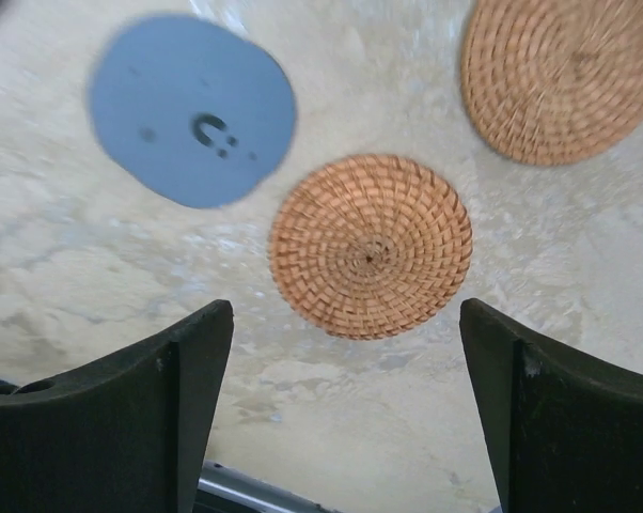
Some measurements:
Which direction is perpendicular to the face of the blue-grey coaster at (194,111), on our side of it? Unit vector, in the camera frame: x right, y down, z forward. (0.00, 0.44, -0.90)
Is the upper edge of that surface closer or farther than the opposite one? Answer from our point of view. Closer.
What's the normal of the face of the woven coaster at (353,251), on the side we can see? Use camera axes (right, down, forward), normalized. (-0.02, 0.45, -0.89)
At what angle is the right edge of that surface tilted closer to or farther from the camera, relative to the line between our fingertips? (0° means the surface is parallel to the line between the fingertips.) 2 deg farther from the camera.
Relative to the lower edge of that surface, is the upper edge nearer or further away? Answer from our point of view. Nearer.
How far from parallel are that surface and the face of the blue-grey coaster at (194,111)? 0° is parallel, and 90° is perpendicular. 1 deg.
